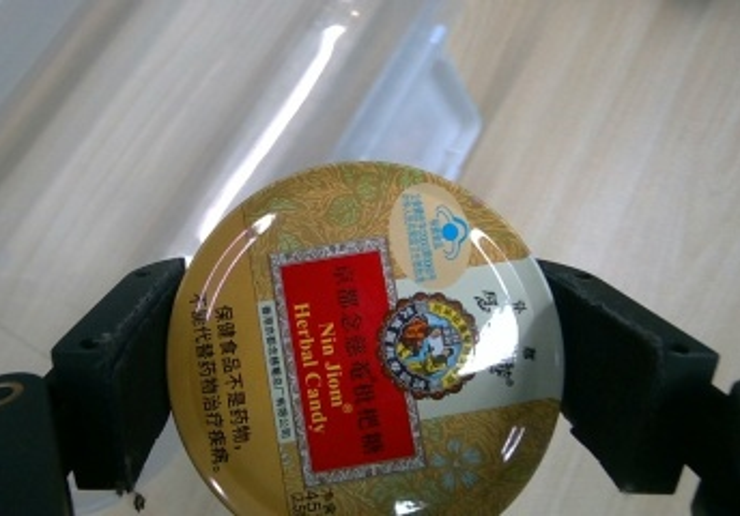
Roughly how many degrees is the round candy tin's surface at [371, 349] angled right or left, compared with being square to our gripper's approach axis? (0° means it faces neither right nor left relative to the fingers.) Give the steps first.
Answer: Normal (right, down, forward): x=0.12, y=-0.09, z=-0.99
Fingers: x=-0.11, y=-0.30, z=0.95
Result: 0°
